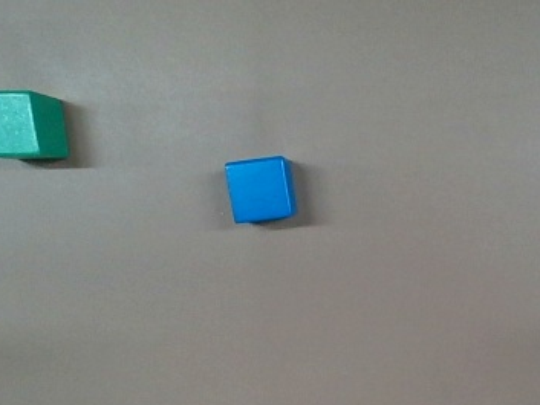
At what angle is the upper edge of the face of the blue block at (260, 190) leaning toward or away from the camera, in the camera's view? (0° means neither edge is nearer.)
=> toward the camera by 1°
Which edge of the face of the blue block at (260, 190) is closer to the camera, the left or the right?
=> the right edge
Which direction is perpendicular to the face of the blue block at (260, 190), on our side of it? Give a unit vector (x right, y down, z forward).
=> x=-0.18, y=0.04, z=-0.98
